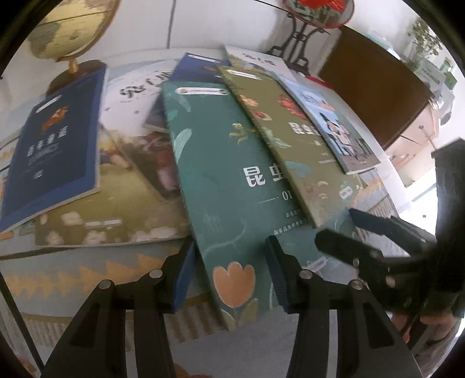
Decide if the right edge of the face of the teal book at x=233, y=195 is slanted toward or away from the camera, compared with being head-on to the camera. away from the camera
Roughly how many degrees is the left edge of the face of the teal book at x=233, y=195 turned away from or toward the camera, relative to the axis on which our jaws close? toward the camera by 17°
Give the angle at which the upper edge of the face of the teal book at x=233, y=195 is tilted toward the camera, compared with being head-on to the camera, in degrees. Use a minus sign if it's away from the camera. -22
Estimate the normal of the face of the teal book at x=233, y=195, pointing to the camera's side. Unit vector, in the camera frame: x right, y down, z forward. [0.32, -0.39, -0.86]
